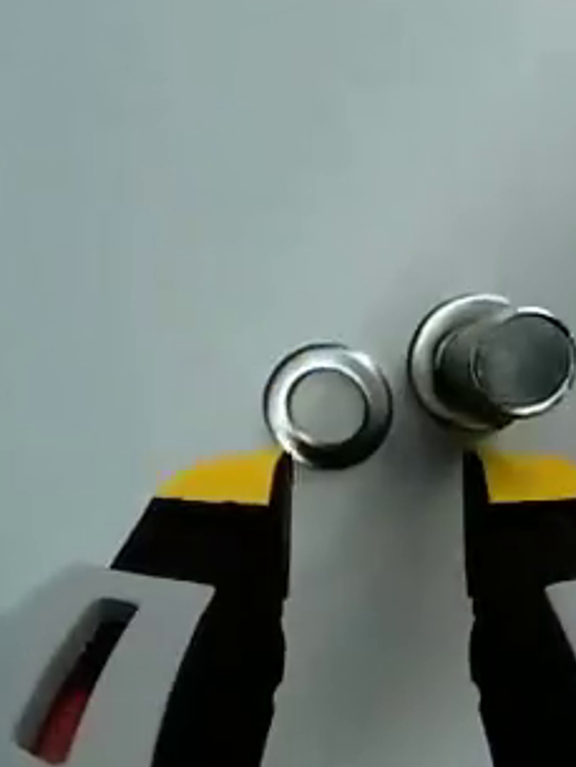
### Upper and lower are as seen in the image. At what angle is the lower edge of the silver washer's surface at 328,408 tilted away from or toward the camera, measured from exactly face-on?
Away by 4 deg.

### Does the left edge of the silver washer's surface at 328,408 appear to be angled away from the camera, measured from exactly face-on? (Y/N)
Y

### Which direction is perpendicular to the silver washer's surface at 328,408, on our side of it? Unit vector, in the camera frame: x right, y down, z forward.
x=-0.22, y=0.02, z=-0.98

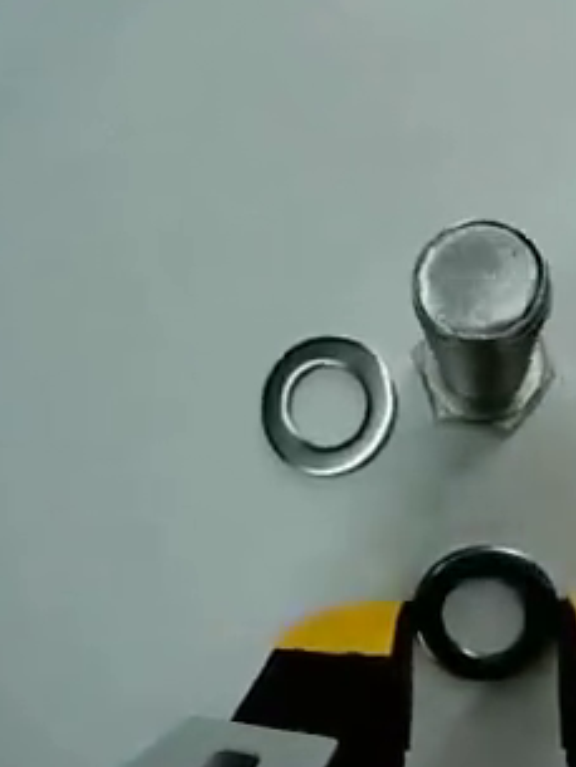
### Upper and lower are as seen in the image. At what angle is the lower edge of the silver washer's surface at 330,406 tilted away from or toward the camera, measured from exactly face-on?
Toward by 7 deg.

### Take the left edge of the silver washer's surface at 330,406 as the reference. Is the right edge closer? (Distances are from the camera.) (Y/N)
Y

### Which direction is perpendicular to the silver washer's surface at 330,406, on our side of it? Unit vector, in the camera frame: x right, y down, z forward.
x=-0.35, y=-0.16, z=-0.92

